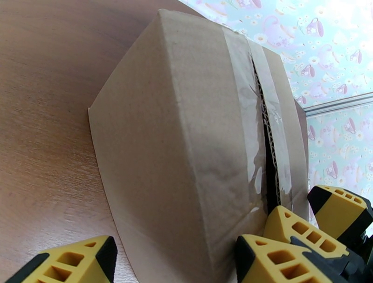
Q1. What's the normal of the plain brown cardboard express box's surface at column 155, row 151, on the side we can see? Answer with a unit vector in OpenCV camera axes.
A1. [-0.75, 0.15, -0.64]

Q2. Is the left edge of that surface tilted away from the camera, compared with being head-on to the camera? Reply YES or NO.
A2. YES

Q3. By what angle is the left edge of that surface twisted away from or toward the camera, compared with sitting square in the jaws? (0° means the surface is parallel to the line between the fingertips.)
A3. away from the camera by 52 degrees

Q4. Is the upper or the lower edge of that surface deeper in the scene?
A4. the lower edge

